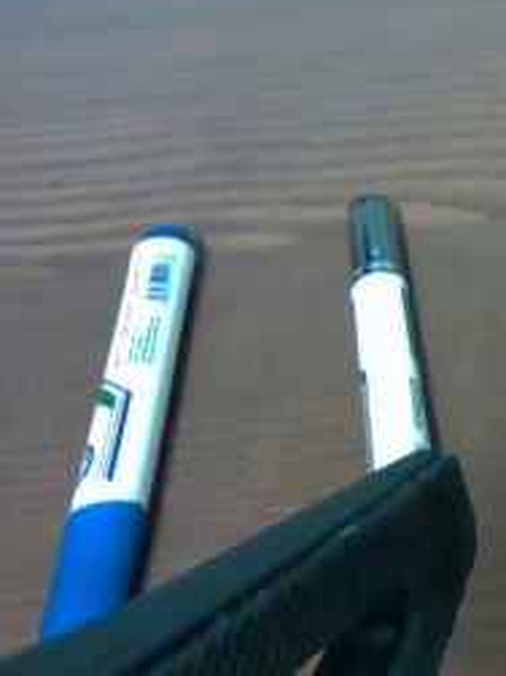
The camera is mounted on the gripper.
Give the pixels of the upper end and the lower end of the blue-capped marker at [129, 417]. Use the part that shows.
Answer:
[167, 226] and [84, 631]
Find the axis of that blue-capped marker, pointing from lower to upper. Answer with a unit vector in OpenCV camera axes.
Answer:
[0.03, -0.78, 0.63]
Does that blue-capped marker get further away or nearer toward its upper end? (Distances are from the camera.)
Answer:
further away
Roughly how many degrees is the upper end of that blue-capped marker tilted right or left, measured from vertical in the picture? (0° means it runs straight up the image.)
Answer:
right by 12 deg
